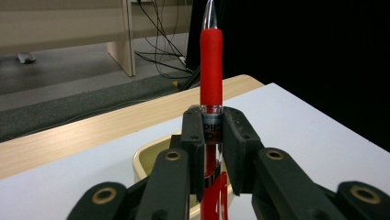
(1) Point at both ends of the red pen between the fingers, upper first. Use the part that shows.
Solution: <209, 0> and <216, 219>
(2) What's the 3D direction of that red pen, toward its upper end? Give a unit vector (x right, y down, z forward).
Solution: (-0.03, -1.00, -0.01)
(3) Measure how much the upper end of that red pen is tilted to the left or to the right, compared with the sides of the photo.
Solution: To the left by 2°
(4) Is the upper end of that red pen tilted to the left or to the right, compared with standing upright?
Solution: To the left
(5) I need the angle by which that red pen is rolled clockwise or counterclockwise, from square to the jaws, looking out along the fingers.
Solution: Counterclockwise by 2°
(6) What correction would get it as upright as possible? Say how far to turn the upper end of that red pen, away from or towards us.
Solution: Turn it towards us by 38°
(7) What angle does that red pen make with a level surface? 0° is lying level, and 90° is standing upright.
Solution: 50°
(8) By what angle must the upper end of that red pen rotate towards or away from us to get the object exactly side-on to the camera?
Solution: Turn it away from us by 1°
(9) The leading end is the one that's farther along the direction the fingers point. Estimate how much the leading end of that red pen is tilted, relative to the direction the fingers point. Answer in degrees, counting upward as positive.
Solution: 73
